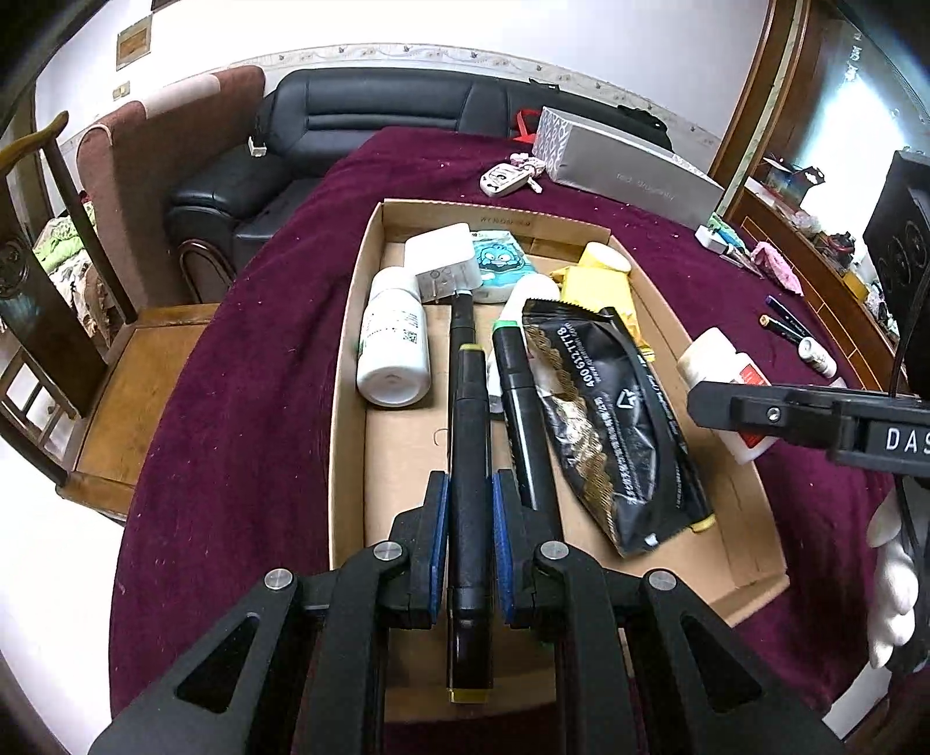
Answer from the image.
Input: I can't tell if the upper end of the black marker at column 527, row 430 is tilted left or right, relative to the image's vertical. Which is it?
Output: Left.
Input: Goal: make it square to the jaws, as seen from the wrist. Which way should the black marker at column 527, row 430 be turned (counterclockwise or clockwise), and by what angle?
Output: Turn it clockwise by 11 deg.
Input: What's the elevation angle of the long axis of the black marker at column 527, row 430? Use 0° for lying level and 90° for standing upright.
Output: 7 deg.
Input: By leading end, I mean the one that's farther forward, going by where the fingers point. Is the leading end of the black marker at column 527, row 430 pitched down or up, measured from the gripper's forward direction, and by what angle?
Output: Up by 46 deg.
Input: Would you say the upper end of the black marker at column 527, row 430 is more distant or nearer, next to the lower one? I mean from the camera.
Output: More distant.
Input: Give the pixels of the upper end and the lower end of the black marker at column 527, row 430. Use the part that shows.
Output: column 501, row 319 and column 549, row 542
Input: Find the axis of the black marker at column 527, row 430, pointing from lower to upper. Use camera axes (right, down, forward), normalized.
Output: x=-0.13, y=-0.85, z=0.50
